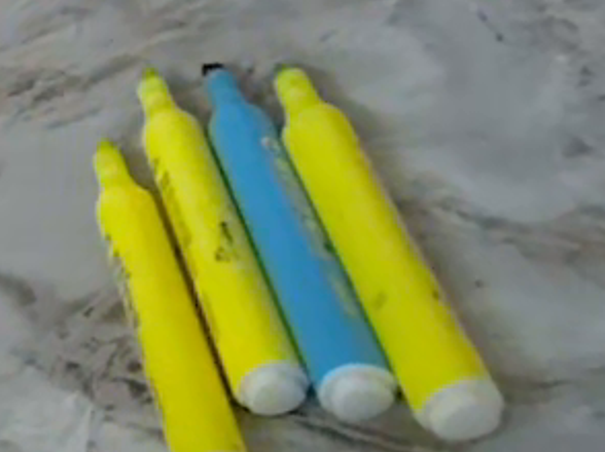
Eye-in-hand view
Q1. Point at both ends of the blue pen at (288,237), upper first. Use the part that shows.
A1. (208,66) and (372,418)

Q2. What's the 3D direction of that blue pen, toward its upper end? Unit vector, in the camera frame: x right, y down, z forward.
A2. (-0.28, -0.67, 0.69)

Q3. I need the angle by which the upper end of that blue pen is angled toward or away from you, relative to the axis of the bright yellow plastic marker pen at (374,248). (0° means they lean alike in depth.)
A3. 0°

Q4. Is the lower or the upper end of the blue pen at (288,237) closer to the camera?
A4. lower

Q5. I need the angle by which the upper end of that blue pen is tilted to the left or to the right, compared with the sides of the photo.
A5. left by 25°

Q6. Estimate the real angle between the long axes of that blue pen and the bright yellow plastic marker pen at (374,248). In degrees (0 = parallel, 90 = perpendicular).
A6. 0°

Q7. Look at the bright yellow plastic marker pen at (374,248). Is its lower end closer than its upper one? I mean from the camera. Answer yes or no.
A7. yes

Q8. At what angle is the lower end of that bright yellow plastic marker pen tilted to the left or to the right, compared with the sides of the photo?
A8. right by 28°

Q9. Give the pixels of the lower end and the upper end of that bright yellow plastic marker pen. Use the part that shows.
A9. (474,439) and (280,69)

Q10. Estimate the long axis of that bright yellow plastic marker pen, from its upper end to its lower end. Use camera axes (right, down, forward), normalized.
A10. (0.28, 0.67, -0.69)

